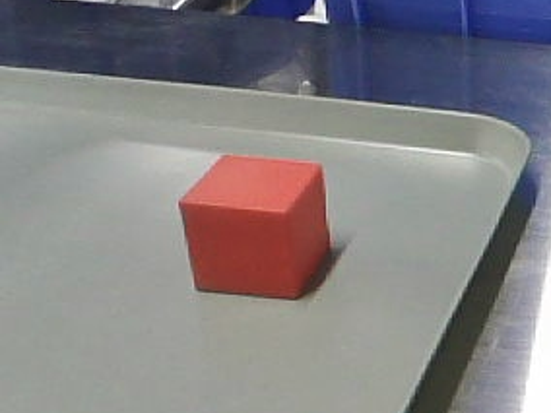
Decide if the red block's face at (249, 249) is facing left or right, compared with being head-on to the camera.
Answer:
left
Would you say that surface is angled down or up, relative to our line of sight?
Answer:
down
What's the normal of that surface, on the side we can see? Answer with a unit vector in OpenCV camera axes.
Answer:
(-0.35, 0.52, -0.78)
